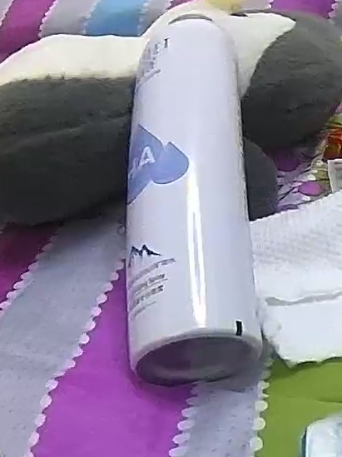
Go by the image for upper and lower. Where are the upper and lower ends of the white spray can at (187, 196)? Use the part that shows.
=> (184, 14) and (207, 380)
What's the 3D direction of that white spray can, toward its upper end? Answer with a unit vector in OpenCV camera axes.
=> x=-0.08, y=-0.82, z=0.57
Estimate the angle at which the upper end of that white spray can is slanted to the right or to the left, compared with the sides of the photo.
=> Left by 3°.
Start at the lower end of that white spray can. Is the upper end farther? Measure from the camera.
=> Yes.
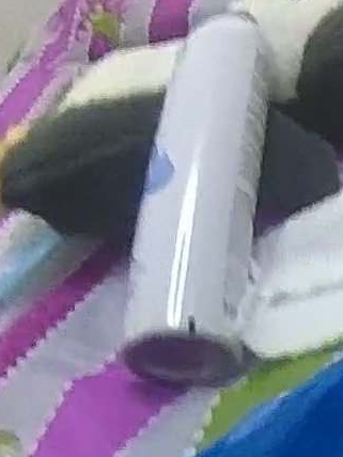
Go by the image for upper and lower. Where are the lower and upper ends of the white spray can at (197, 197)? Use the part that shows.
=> (179, 385) and (232, 13)
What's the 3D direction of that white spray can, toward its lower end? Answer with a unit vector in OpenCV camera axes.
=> x=-0.09, y=0.82, z=-0.57
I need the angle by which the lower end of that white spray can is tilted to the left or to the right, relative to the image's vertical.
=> Left by 8°.
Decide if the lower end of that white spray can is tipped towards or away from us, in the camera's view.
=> Towards.
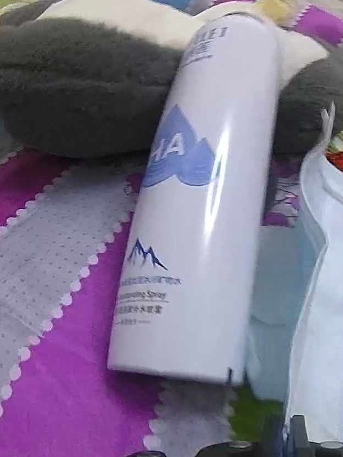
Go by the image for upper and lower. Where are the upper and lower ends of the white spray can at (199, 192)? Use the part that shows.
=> (236, 12) and (178, 379)
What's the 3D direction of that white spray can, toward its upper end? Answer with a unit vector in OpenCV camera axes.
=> x=0.13, y=-0.91, z=0.40
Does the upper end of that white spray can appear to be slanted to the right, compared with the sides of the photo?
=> Yes.
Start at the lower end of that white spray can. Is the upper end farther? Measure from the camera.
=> Yes.
